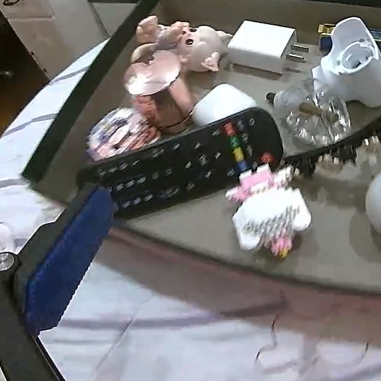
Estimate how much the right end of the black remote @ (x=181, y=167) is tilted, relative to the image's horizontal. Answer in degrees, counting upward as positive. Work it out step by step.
Ends: right (x=278, y=131); left (x=83, y=200)
Result: 20
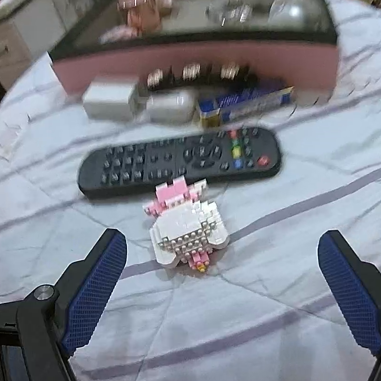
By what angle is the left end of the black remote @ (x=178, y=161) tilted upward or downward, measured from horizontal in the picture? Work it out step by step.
Ends: left (x=76, y=177); right (x=281, y=145)
Result: 9 degrees downward.
